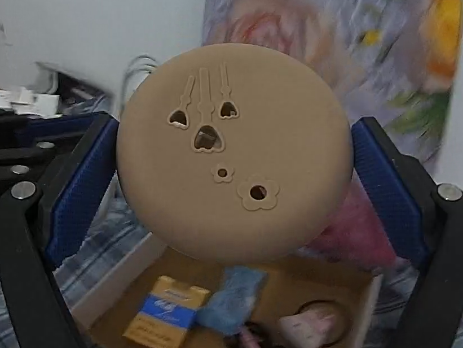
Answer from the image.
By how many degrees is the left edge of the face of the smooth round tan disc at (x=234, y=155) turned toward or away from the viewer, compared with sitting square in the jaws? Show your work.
Normal (right, down, forward): x=0.08, y=-0.26, z=-0.96
Line between the fingertips: x=1.00, y=0.00, z=0.00
Result: 4 degrees toward the viewer
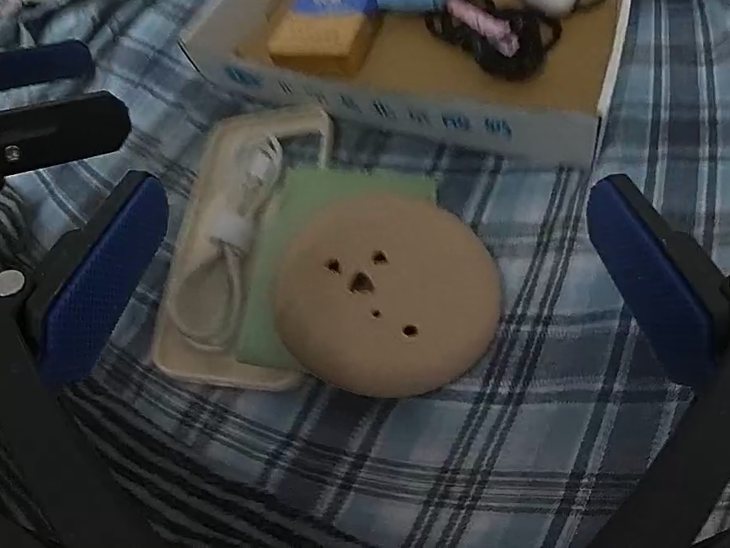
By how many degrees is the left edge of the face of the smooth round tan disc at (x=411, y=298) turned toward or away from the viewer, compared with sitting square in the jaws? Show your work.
Normal (right, down, forward): x=0.01, y=-0.37, z=-0.93
Line between the fingertips: x=1.00, y=0.01, z=-0.01
Result: 1 degree toward the viewer
